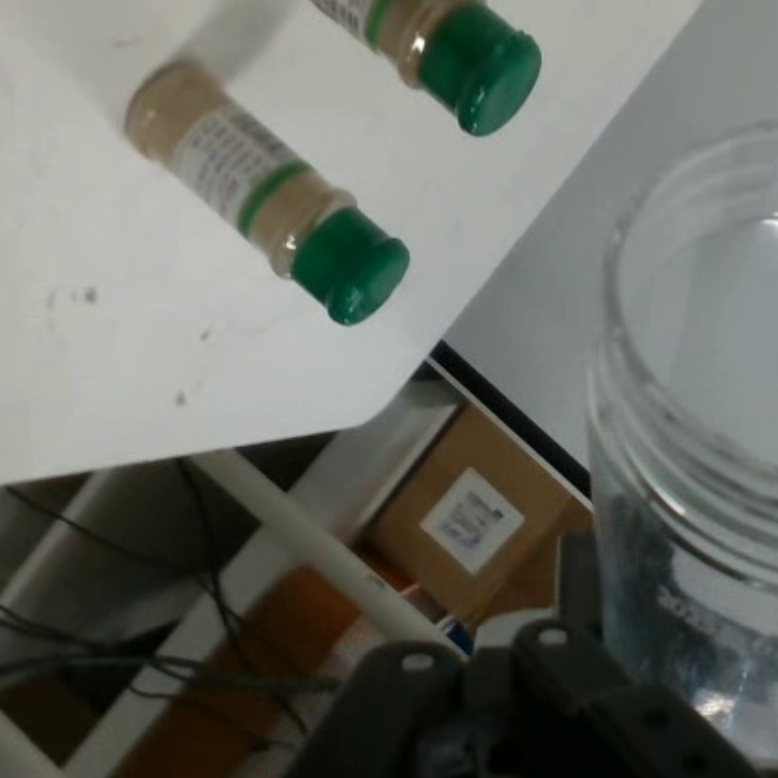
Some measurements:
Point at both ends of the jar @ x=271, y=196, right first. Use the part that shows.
x=388, y=296 and x=142, y=86
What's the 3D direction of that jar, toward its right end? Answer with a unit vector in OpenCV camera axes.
(0.72, 0.64, -0.26)
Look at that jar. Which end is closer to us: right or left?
the right end
